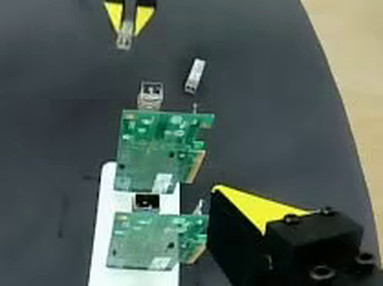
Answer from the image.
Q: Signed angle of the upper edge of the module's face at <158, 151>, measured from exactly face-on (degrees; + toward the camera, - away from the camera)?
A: 58
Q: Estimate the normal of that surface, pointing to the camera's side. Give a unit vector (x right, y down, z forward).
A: [0.06, 0.84, -0.54]
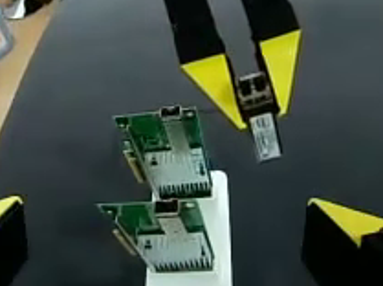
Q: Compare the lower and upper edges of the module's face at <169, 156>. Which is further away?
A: The lower edge
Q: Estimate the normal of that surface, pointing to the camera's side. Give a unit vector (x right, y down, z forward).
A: [0.03, 0.77, -0.63]
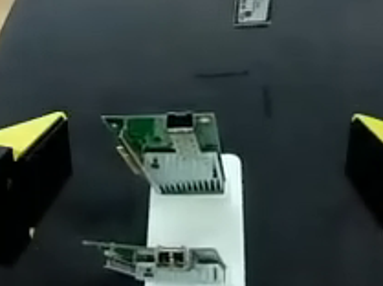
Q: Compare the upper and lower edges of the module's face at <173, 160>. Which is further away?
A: The lower edge
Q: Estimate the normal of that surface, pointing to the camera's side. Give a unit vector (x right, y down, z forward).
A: [0.06, 0.88, -0.47]
